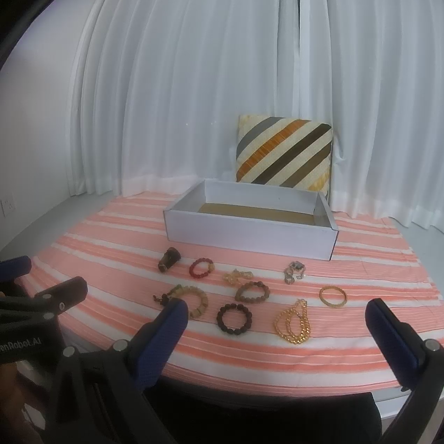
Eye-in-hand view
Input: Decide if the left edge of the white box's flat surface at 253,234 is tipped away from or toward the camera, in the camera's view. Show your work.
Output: Normal (right, down, forward): (-0.27, 0.45, -0.85)
Result: away
